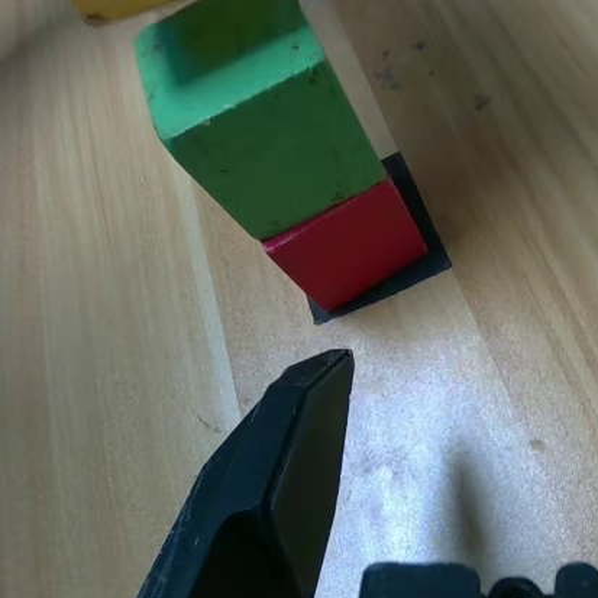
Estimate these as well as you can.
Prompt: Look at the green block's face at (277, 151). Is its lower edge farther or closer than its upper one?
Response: farther

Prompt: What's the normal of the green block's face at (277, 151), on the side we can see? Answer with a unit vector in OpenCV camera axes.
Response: [0.25, 0.75, -0.62]

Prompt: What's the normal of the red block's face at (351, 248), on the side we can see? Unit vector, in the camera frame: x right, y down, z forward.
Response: [0.31, 0.72, -0.62]

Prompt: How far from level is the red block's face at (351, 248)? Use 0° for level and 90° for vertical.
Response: 88°

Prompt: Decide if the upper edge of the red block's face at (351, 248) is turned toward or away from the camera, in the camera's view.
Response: toward the camera

